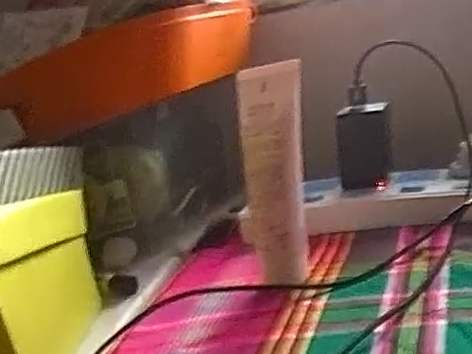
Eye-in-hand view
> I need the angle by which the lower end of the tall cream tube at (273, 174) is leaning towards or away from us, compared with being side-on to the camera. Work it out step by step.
Ends: lower (284, 286); upper (269, 63)
Axis, upper to lower (right, down, forward): (0.16, 0.98, 0.12)
Result: Away by 8°.
